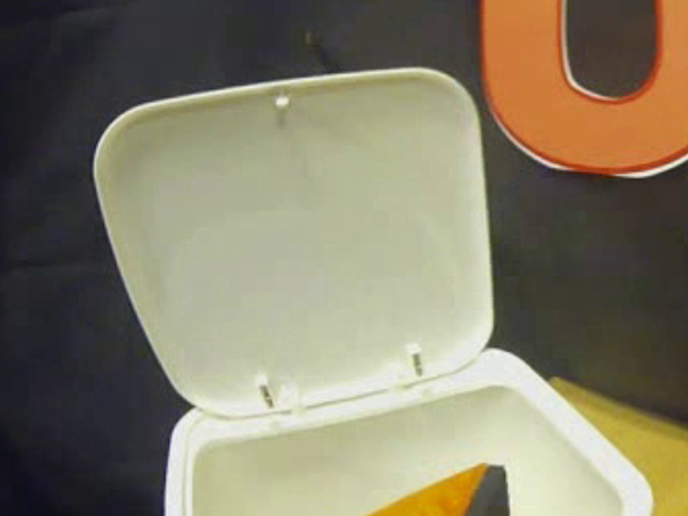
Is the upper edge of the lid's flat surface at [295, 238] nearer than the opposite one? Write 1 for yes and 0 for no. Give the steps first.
Normal (right, down, forward): x=0.18, y=0.43, z=-0.88
Result: 1
